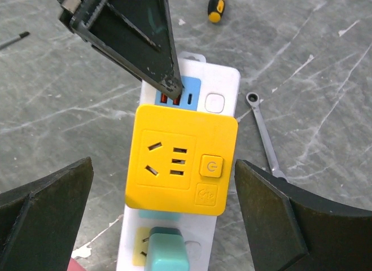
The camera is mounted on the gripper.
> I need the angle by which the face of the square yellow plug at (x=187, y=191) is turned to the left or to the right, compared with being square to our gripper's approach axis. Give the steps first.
Normal (right, down, forward): x=0.11, y=0.10, z=-0.99
Fingers: x=-0.03, y=-0.77, z=0.64
Result: 5 degrees to the right
